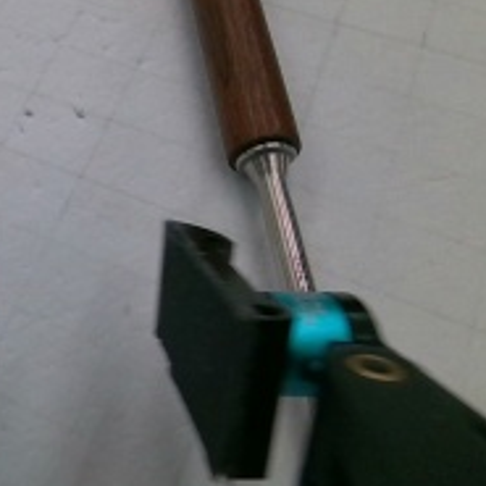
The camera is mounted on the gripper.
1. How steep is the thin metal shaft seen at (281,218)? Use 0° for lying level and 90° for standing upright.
11°
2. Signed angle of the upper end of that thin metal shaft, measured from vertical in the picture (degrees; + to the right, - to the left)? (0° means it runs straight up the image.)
-15
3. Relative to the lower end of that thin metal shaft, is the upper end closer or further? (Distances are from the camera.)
Further
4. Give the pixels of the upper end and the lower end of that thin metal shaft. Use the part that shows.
(261,146) and (301,292)
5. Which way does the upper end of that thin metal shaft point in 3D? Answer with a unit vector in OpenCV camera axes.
(-0.23, -0.96, 0.16)
